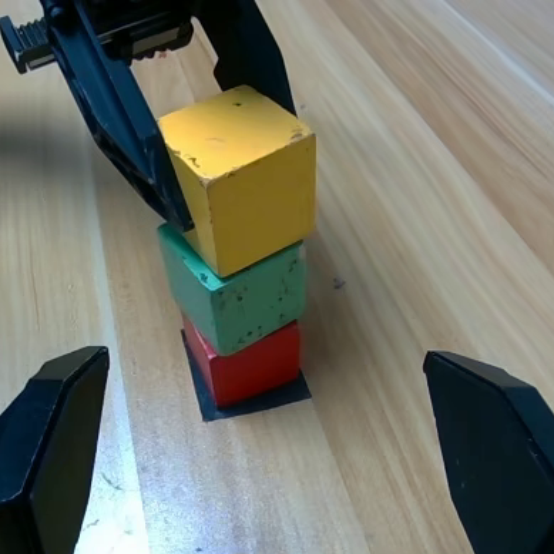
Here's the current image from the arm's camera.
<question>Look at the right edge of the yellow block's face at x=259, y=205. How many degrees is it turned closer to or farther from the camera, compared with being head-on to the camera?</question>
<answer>Farther by 33 deg.</answer>
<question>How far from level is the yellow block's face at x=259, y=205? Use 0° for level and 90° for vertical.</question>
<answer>82 deg.</answer>
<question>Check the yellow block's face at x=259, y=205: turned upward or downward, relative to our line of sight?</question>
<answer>Down.</answer>
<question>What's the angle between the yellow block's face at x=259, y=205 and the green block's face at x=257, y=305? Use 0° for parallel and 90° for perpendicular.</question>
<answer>4 deg.</answer>
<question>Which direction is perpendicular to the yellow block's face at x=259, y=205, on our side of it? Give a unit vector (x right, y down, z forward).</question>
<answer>[0.52, 0.50, -0.69]</answer>
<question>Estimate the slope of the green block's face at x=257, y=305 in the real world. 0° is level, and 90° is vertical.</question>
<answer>86 deg.</answer>
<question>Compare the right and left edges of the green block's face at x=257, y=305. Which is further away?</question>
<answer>Right.</answer>
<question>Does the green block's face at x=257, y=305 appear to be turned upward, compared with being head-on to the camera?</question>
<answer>No.</answer>
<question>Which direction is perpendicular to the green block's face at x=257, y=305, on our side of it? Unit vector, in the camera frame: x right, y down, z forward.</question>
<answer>[0.55, 0.54, -0.64]</answer>
